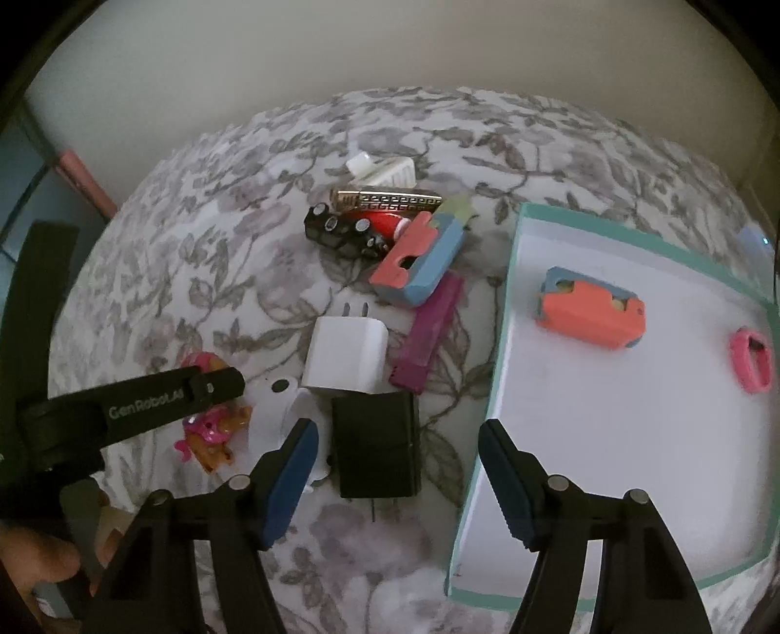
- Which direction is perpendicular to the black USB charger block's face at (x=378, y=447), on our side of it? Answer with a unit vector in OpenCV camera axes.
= x=-0.23, y=-0.27, z=-0.93
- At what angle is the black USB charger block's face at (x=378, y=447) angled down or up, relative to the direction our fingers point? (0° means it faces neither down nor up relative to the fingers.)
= up by 26 deg
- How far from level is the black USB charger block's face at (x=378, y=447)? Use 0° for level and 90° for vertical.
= 11 deg
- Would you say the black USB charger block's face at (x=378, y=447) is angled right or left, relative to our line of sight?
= left
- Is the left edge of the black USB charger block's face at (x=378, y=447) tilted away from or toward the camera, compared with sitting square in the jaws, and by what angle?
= away by 13 deg
